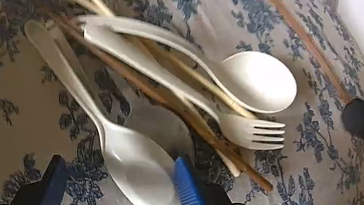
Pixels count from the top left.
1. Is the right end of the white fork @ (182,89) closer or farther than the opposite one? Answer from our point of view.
Farther
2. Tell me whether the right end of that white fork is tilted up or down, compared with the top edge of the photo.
Down
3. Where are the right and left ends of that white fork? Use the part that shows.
(276,155) and (84,26)
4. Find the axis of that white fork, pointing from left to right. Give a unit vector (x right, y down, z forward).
[0.81, 0.53, 0.26]
